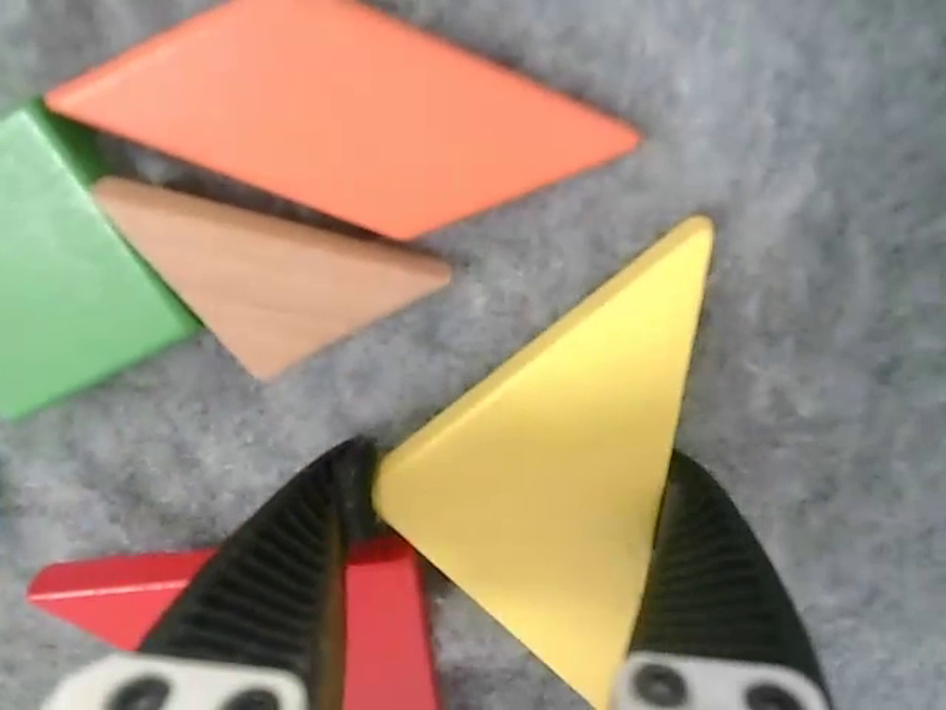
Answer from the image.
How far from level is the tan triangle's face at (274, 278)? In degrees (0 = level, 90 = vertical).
8 degrees
